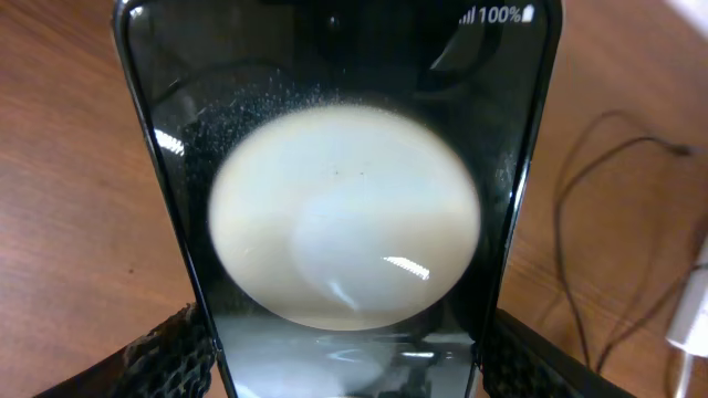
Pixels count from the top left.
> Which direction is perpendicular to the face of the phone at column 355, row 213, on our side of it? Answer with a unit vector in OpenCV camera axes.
(-0.01, 0.39, -0.92)
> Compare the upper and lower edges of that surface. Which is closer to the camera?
The upper edge.
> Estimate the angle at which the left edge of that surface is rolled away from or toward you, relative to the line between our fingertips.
0°.
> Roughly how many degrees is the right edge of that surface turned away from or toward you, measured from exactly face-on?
0°.
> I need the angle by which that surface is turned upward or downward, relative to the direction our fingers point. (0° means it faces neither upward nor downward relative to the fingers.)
3° upward.
